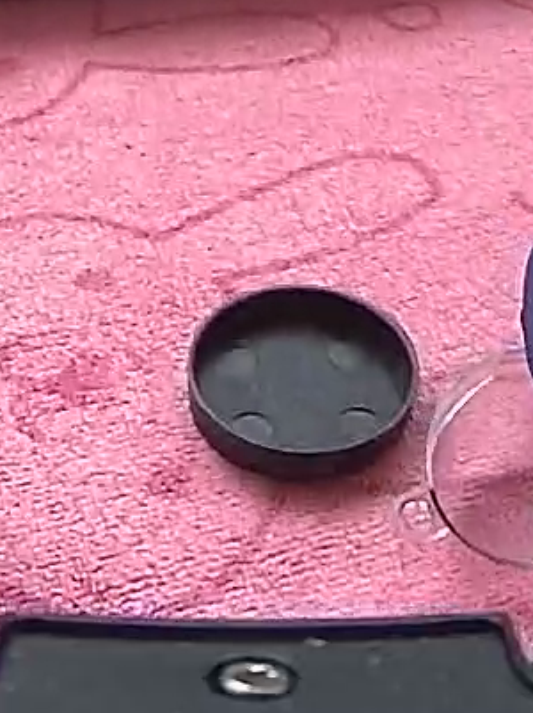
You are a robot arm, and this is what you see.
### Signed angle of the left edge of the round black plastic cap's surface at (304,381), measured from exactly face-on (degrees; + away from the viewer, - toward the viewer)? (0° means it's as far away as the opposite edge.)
-3

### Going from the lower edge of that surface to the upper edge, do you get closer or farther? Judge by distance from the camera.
farther

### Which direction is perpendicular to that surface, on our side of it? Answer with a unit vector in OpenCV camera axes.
(0.02, -0.63, -0.78)

